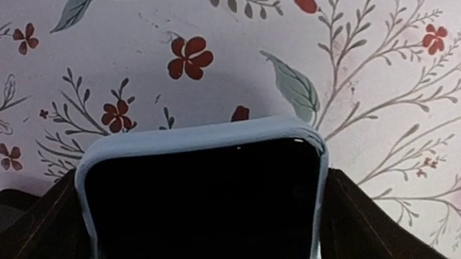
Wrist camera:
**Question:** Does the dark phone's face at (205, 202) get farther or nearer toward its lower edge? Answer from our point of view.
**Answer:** Farther

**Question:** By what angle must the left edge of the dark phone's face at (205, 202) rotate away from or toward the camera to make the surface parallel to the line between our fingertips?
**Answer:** Turn it 5° away from the camera

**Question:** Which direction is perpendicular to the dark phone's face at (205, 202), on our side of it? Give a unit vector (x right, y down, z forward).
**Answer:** [0.15, 0.37, -0.92]

